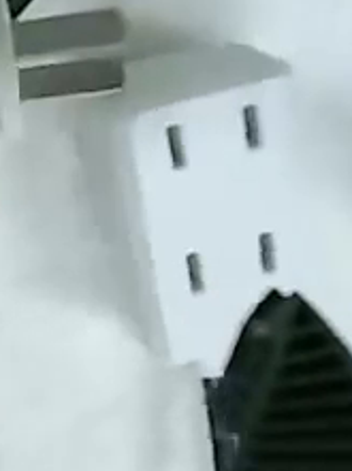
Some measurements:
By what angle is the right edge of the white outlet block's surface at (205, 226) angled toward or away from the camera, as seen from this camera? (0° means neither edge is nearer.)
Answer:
Away by 34°.
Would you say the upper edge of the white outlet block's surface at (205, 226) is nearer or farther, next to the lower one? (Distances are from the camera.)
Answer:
Nearer.
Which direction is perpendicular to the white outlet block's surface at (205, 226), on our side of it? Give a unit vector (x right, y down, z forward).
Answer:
[0.50, 0.34, -0.80]
